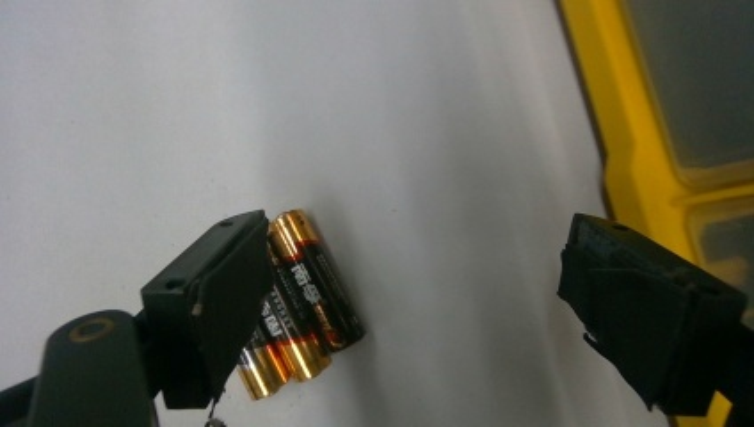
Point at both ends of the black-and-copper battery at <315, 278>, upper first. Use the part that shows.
<282, 214> and <350, 345>
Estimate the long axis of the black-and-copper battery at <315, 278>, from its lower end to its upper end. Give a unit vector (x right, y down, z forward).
[-0.48, -0.87, 0.12]
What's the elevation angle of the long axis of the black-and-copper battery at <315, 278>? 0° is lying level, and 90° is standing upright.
3°
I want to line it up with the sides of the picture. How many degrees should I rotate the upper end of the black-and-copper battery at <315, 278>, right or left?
turn it 27° right
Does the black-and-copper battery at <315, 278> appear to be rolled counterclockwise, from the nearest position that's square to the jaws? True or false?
true
